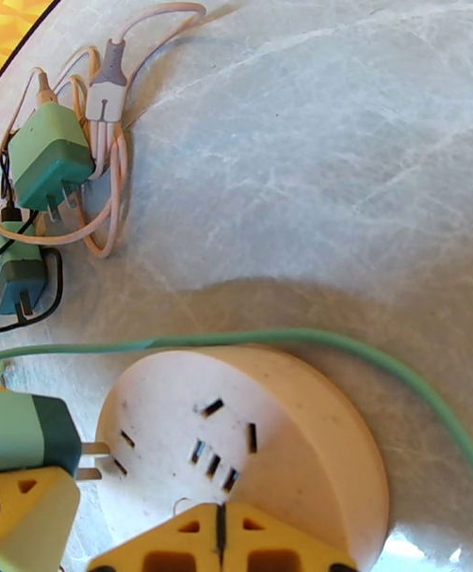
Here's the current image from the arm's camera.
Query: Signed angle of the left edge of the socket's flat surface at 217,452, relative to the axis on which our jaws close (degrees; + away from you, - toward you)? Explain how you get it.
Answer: Normal (right, down, forward): [-0.61, -0.04, -0.79]
Line between the fingertips: [1.00, -0.01, 0.04]
Result: 40
